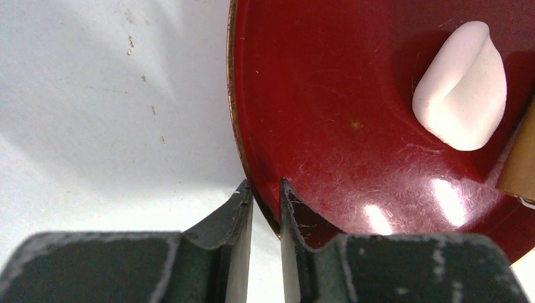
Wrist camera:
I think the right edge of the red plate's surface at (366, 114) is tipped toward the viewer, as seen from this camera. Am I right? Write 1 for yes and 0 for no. 0
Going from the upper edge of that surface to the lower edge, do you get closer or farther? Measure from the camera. Farther.
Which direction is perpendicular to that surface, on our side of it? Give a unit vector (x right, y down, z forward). (0.29, 0.25, -0.92)
